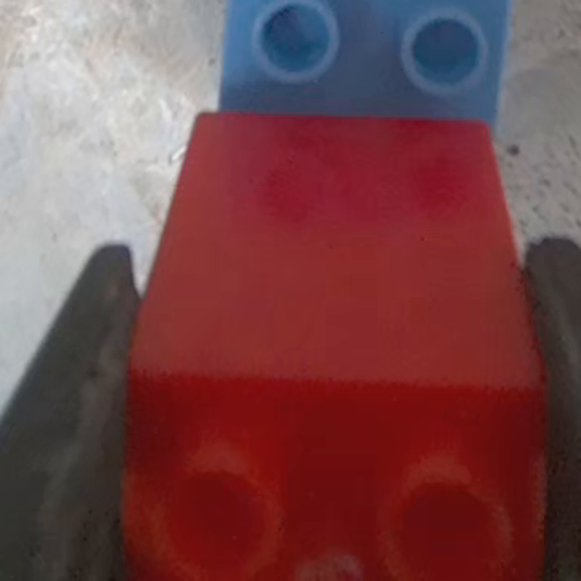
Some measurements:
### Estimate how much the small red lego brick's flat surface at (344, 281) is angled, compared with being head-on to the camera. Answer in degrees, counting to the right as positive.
6

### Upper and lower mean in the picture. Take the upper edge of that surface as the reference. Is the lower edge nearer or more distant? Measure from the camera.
nearer

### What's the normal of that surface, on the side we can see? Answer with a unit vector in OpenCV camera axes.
x=0.04, y=-0.83, z=-0.55

